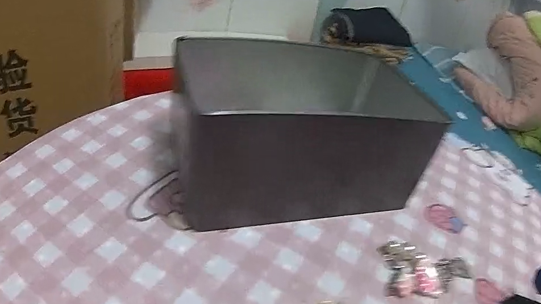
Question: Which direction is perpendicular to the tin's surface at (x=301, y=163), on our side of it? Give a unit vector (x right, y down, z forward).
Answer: x=0.29, y=0.61, z=-0.74

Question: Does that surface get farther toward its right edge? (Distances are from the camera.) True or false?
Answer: true

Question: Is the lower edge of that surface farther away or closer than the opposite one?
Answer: farther away

